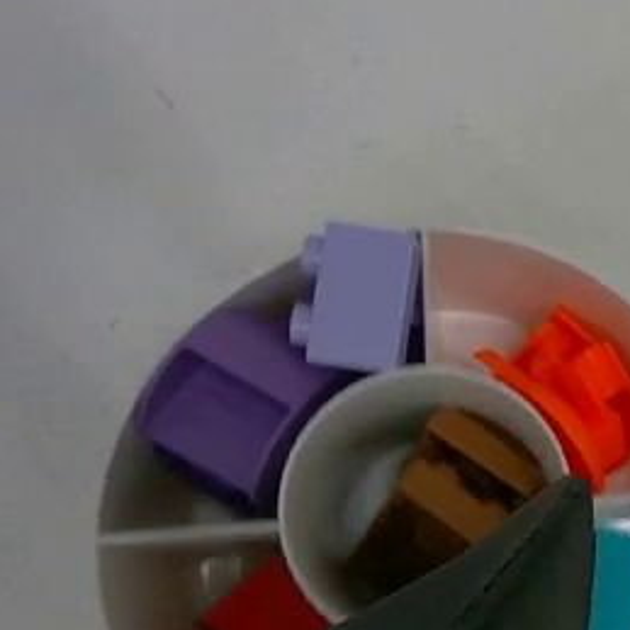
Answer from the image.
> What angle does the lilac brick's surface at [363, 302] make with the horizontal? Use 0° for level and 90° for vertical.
10°.
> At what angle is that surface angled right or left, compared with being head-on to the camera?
Left by 5°.
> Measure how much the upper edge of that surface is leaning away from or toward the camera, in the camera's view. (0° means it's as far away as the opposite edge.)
Away by 7°.
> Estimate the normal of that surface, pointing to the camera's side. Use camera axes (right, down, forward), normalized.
(-0.12, -0.10, -0.99)
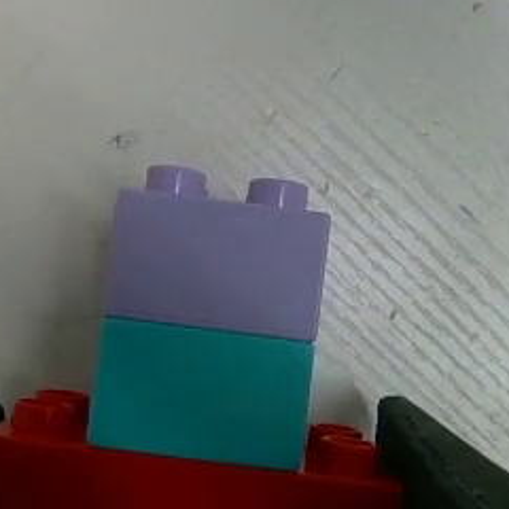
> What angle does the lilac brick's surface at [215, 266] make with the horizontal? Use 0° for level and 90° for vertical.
4°.
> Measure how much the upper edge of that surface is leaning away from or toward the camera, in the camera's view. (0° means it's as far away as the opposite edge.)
Away by 6°.
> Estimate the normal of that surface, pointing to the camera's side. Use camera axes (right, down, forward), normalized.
(0.06, -0.11, -0.99)
